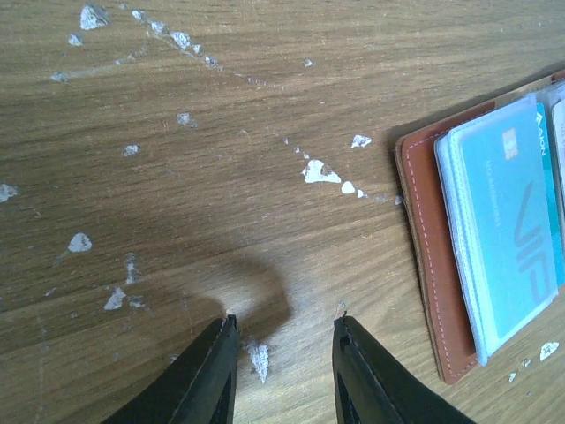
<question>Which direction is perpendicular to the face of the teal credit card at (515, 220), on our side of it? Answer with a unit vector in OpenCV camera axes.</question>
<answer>x=0.45, y=0.06, z=-0.89</answer>
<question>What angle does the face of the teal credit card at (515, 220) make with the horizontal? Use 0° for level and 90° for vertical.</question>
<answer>1°</answer>
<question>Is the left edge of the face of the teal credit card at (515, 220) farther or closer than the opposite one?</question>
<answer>Closer</answer>
